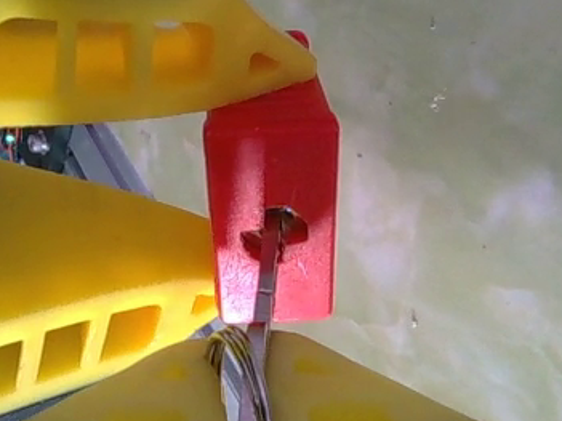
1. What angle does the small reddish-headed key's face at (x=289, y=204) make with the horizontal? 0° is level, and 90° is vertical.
57°
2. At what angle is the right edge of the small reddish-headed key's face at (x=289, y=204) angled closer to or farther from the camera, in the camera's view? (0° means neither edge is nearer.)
farther by 7°
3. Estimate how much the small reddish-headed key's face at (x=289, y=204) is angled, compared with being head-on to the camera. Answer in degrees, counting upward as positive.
-31
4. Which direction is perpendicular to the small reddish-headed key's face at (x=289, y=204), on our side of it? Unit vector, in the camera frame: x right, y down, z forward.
[0.09, 0.52, -0.85]
